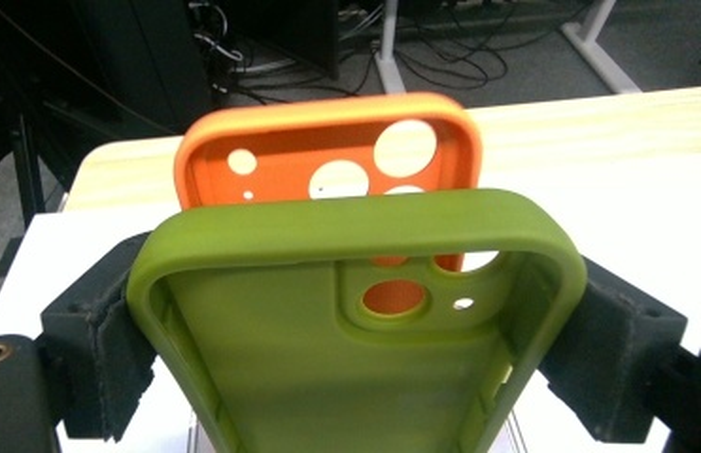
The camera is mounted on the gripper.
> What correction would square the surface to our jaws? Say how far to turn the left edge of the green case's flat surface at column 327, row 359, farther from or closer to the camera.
turn it farther from the camera by 1 deg
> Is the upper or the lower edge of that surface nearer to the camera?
the upper edge
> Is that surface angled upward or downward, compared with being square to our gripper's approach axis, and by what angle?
downward by 19 deg
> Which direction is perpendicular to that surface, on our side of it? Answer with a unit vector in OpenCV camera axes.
(0.12, 0.59, -0.80)
